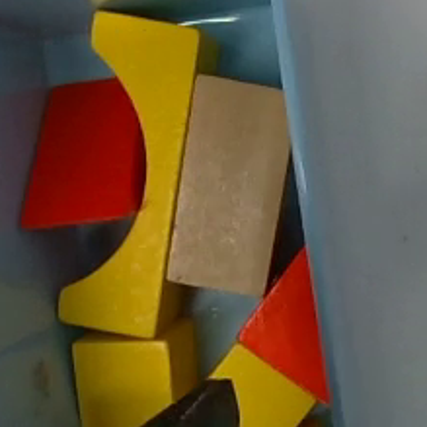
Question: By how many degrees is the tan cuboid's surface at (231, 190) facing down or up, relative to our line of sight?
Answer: 3° down

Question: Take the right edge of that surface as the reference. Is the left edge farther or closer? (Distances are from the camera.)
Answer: Farther

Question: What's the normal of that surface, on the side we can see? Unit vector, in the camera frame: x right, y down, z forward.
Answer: (-0.21, 0.08, -0.98)

